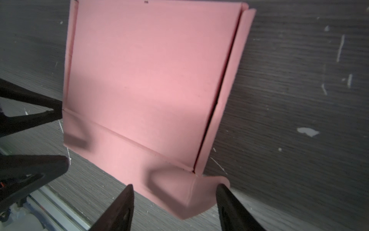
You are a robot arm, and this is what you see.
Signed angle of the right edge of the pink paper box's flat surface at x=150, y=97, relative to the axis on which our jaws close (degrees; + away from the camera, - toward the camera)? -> -22
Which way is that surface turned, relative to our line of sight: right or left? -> Left
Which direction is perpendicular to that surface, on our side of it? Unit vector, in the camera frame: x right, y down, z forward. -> x=-0.30, y=0.06, z=-0.95
